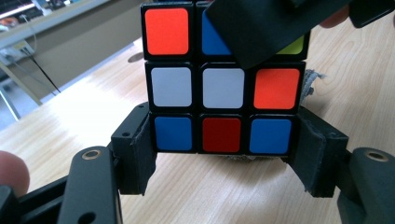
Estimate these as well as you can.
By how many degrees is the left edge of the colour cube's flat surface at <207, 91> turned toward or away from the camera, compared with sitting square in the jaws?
7 degrees away from the camera
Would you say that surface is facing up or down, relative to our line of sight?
down
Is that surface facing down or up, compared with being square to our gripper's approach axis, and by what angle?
1 degree down
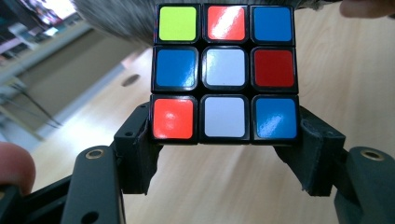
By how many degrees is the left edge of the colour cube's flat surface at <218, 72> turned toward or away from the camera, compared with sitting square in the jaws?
1 degree away from the camera
